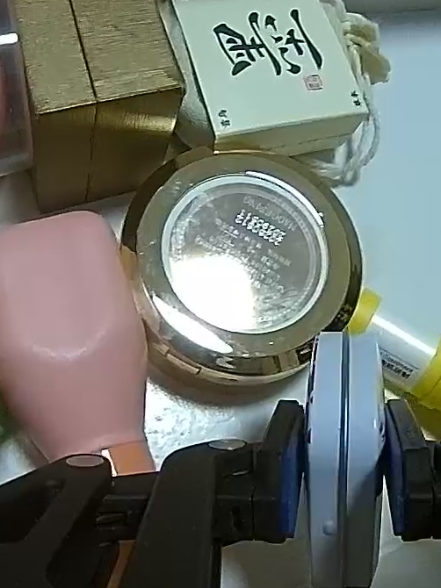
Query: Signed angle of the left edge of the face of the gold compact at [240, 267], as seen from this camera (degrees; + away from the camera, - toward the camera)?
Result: -14
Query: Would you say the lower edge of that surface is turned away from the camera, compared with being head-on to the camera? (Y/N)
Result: N
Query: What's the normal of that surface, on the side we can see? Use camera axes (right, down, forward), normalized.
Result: x=0.21, y=-0.28, z=-0.94
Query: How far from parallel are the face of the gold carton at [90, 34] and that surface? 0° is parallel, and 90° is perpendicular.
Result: 1°
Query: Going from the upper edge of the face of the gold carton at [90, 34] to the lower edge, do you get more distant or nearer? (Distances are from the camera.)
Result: nearer
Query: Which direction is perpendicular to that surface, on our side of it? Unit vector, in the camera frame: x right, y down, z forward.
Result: x=0.21, y=-0.29, z=-0.93
